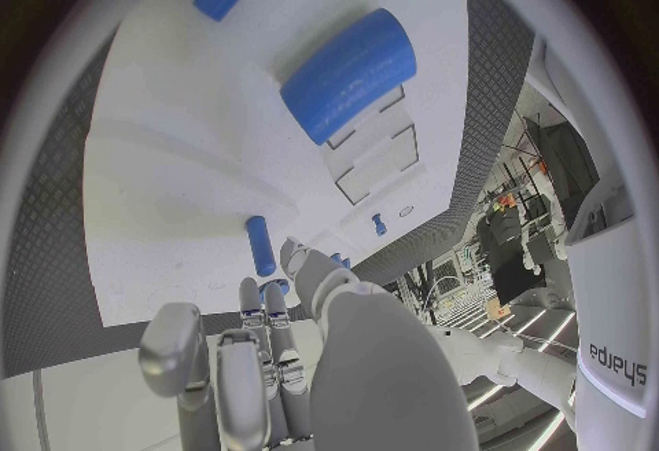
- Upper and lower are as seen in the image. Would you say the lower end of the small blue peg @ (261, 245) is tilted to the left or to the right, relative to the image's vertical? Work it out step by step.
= Ends: lower (269, 275); upper (253, 215)
Result: right
